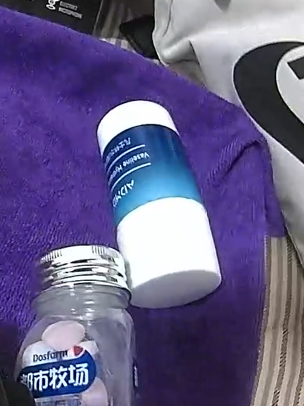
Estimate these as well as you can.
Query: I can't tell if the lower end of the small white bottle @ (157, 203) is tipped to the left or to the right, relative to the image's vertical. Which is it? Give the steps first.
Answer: Ends: lower (181, 304); upper (122, 104)
Result: right
